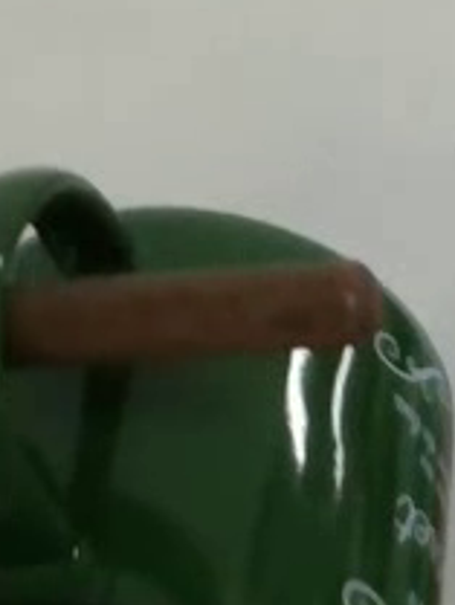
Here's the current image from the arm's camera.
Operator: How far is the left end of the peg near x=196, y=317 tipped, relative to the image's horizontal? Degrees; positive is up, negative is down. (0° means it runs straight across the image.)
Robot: -5
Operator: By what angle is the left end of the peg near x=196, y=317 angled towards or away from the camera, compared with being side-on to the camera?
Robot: 23 degrees away
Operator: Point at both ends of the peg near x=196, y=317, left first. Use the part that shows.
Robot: x=6, y=333 and x=382, y=301
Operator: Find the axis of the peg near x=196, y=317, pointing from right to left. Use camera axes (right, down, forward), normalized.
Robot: x=-0.92, y=0.09, z=0.37
